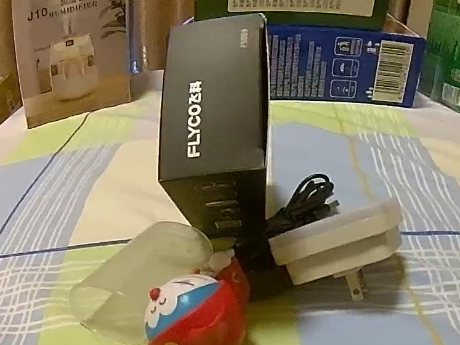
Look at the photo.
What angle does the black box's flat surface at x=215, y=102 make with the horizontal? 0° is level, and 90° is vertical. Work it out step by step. Normal (right, down, forward): [-0.12, -0.30, -0.95]
Up: [-0.05, -0.89, -0.45]
Result: 46°
